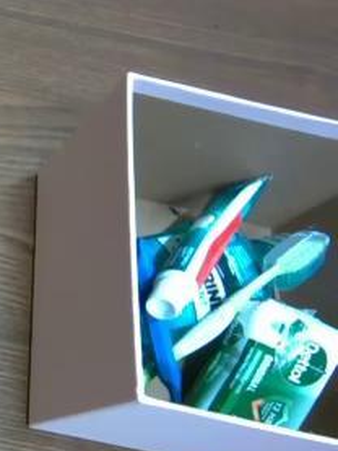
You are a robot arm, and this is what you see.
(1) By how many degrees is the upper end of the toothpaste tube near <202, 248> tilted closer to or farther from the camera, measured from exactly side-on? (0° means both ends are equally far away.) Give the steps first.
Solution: Ends: upper <255, 171>; lower <155, 317>
Axis, lower to upper (right, down, forward): x=0.33, y=-0.52, z=0.79
Result: 53 degrees farther
